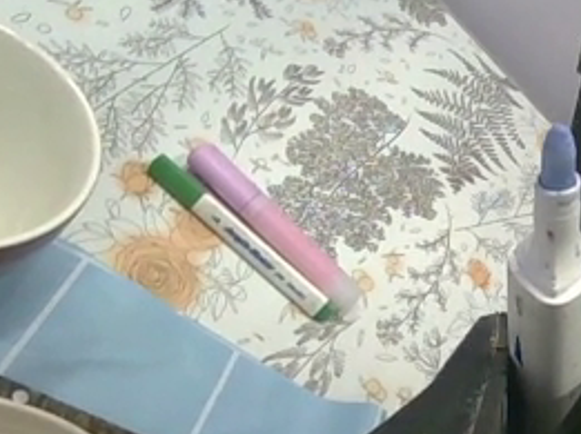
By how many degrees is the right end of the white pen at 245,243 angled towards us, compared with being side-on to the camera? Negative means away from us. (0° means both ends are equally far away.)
1
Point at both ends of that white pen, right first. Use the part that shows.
332,322 and 153,160
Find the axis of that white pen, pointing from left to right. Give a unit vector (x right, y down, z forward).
x=0.72, y=0.69, z=-0.01
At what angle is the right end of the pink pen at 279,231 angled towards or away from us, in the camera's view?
3 degrees away
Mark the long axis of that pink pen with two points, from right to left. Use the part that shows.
362,309 and 192,149
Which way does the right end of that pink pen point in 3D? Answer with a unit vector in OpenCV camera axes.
x=0.71, y=0.70, z=0.04
